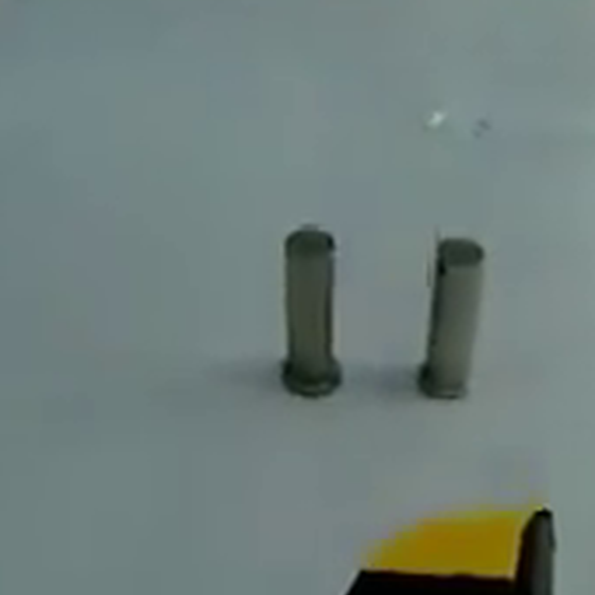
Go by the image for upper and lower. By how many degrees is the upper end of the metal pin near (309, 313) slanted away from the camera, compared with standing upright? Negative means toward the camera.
2
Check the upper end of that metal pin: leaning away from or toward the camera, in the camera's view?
toward
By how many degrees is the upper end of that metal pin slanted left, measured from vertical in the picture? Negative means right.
2
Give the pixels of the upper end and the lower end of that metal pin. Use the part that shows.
(308, 228) and (314, 397)
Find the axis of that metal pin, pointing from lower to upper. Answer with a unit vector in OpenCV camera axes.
(-0.02, -0.83, -0.56)
